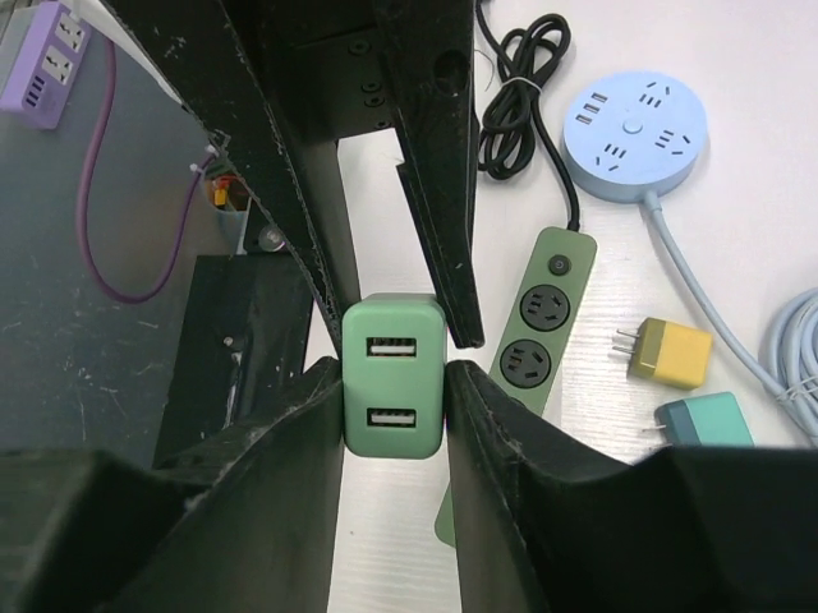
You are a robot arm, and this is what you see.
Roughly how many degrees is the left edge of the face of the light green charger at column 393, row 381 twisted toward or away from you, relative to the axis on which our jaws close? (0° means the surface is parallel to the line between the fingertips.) away from me by 1°
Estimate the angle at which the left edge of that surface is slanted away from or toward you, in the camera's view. away from me by 3°
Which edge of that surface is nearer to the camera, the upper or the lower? the upper edge
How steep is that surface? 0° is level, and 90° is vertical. 25°
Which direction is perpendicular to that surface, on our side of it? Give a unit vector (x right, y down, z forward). x=-0.02, y=0.07, z=-1.00
